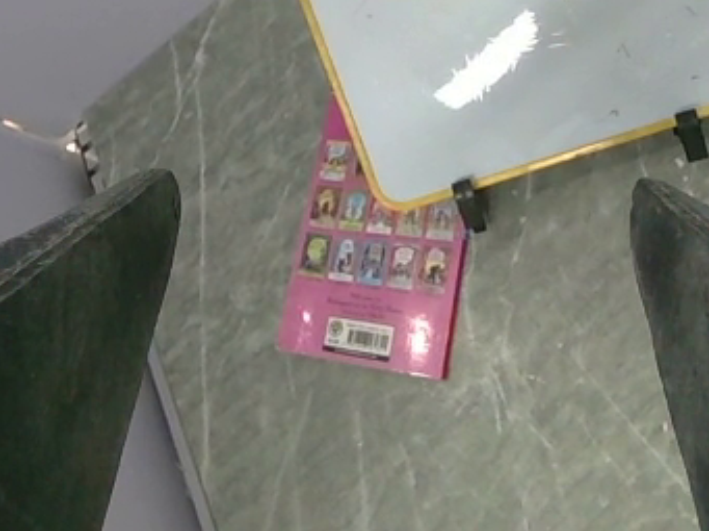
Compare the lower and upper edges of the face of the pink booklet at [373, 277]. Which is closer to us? lower
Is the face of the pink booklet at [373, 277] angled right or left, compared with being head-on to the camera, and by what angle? 27° left
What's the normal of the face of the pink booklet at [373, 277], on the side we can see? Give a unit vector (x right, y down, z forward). (-0.47, -0.17, -0.86)
